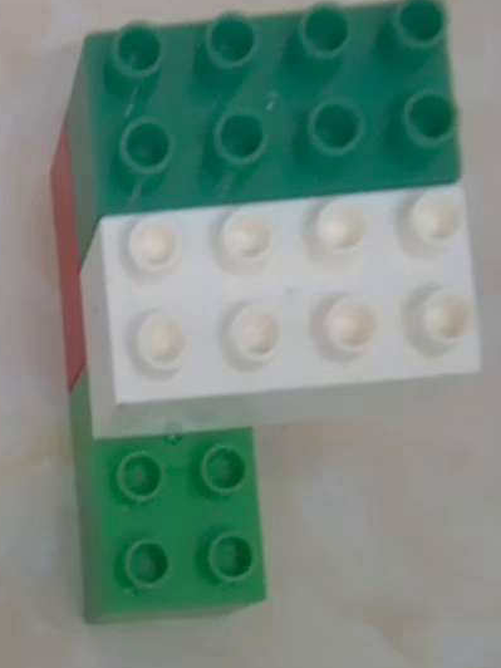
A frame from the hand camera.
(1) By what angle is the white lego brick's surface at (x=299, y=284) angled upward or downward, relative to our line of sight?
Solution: upward by 27 deg
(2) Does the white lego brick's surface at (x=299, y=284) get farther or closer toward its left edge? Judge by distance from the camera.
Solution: closer
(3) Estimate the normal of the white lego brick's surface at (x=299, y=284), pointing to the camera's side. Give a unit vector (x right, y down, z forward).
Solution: (0.31, -0.40, -0.86)
